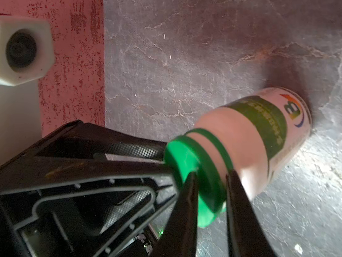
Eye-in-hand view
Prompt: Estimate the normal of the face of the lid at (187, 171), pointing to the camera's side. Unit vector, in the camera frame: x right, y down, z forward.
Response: (-0.79, 0.24, -0.56)

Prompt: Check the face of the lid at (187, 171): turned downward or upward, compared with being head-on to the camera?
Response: Down

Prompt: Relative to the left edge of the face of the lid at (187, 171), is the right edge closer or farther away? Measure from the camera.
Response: Closer

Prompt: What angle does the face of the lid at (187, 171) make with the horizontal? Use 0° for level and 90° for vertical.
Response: 4 deg

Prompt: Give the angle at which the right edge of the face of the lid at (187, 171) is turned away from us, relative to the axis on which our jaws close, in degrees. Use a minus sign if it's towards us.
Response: -43

